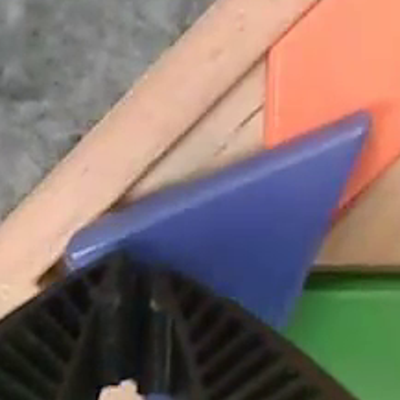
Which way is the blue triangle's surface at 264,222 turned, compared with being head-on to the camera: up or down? Down
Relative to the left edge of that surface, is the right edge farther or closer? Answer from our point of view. Farther
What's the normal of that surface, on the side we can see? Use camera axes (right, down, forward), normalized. [0.10, 0.20, -0.98]
